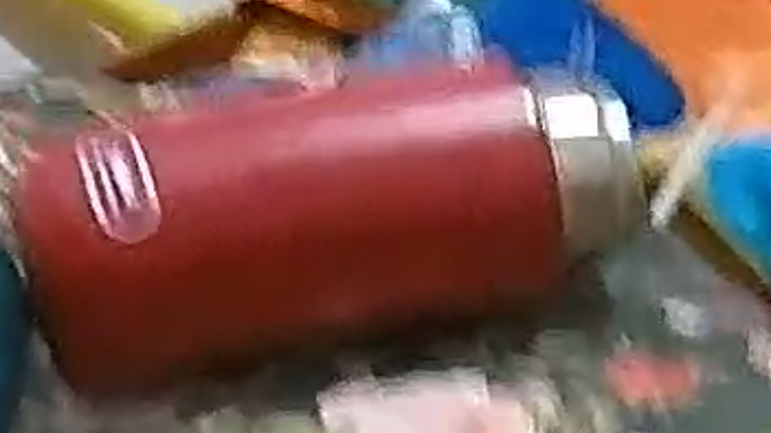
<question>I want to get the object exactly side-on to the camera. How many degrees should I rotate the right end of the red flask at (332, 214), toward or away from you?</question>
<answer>Turn it toward me by 8 degrees.</answer>
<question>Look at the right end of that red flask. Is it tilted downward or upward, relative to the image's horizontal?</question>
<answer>Upward.</answer>
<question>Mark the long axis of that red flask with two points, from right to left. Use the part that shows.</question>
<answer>(642, 176) and (27, 286)</answer>
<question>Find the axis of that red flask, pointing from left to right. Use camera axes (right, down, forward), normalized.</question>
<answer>x=0.97, y=-0.18, z=0.17</answer>
